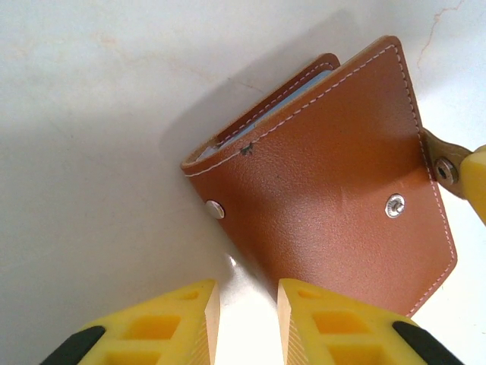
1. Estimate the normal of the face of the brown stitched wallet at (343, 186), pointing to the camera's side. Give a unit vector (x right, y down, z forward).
[0.39, 0.21, -0.90]
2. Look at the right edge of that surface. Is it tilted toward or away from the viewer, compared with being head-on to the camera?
Away.
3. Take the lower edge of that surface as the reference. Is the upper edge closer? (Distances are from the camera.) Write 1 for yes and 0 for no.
1
